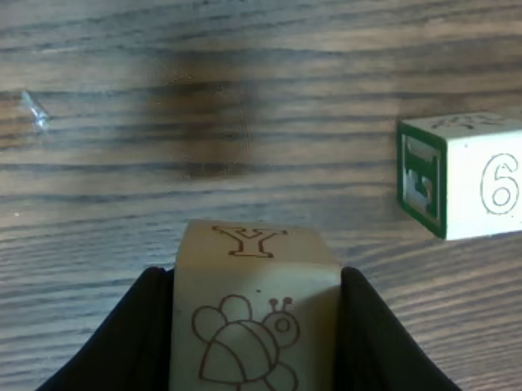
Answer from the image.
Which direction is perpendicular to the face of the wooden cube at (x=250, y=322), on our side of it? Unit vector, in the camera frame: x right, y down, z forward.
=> (0.11, 0.12, -0.99)
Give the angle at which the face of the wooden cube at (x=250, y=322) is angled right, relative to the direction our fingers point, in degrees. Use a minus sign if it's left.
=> 4
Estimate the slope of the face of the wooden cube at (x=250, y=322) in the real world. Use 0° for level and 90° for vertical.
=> 12 degrees
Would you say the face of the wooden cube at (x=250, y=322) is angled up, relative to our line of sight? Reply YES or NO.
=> NO
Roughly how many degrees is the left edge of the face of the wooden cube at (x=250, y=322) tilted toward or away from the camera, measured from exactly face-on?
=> 5 degrees toward
